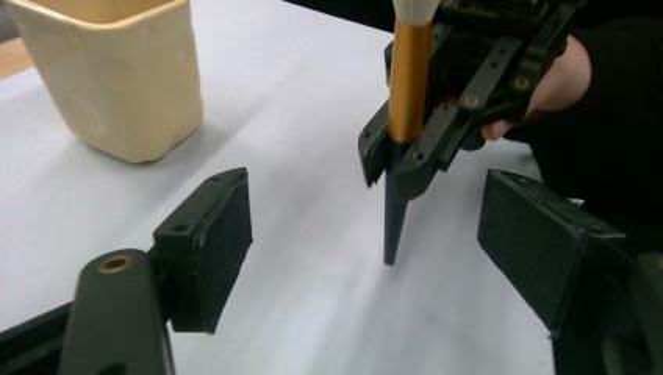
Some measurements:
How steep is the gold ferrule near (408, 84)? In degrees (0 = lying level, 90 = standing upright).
77°.
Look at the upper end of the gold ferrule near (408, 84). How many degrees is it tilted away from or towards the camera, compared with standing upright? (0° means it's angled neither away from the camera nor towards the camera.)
Towards by 1°.
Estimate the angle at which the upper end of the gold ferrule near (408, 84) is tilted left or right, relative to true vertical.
Left by 13°.
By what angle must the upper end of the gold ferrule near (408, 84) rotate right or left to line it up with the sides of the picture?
Turn it left by 5°.
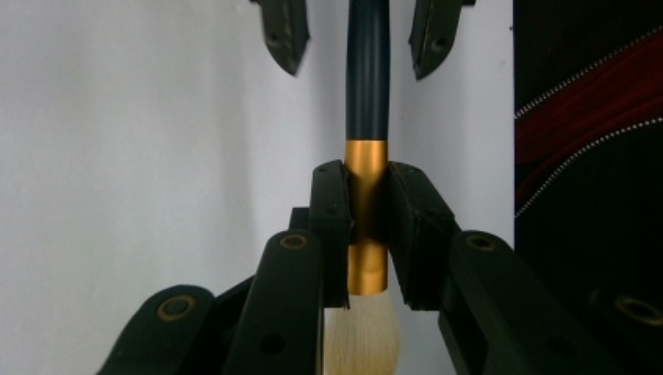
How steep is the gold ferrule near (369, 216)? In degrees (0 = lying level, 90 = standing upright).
1°.
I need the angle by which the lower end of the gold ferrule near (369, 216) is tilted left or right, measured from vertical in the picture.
Right by 1°.
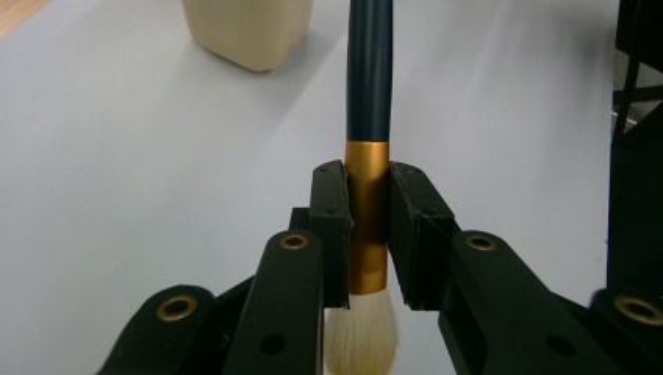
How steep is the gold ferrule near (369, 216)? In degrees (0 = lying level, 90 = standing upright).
38°.
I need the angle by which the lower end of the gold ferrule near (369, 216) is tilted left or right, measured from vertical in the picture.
Left by 1°.
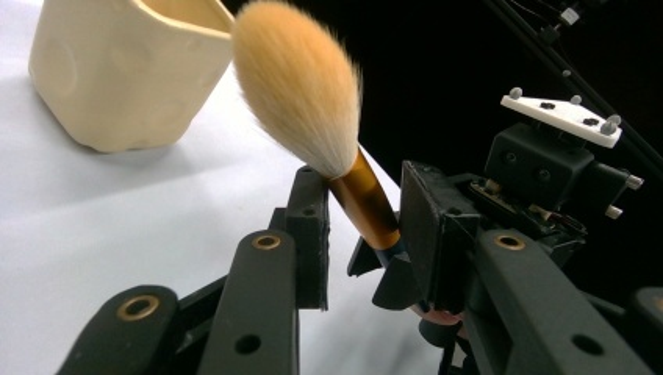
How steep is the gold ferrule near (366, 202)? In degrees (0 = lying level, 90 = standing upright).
25°.
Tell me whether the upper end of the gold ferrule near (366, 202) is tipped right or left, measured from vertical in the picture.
Left.
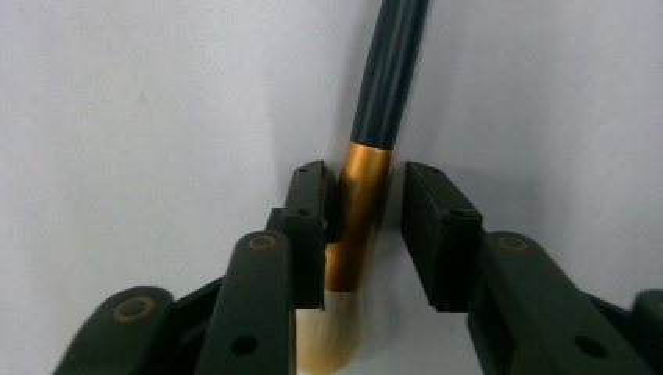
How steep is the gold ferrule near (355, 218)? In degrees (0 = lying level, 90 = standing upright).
6°.
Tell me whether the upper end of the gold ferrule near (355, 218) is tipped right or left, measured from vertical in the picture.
Right.
